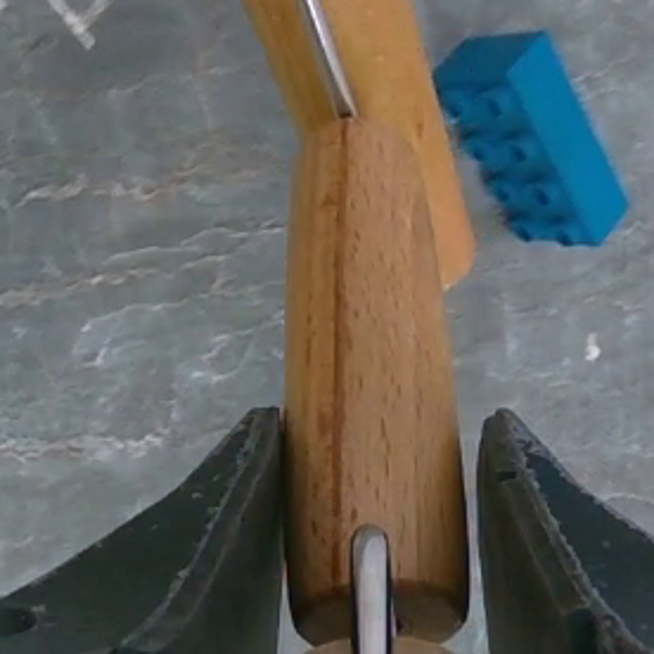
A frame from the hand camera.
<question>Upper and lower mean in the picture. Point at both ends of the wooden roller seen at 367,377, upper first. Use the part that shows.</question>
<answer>357,118 and 377,643</answer>
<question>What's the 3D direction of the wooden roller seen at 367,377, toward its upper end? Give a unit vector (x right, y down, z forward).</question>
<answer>(-0.01, -0.79, 0.62)</answer>
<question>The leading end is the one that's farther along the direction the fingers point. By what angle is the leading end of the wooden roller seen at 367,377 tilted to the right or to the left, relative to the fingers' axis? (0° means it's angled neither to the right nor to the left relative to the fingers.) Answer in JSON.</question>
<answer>{"direction": "left", "degrees": 3}</answer>
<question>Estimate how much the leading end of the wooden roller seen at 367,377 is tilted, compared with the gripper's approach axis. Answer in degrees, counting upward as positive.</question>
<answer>1</answer>
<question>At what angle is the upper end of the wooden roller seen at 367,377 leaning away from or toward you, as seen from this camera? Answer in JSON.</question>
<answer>{"direction": "away", "degrees": 38}</answer>
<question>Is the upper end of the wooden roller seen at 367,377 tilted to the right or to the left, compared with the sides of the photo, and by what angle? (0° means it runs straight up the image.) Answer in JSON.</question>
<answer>{"direction": "left", "degrees": 2}</answer>
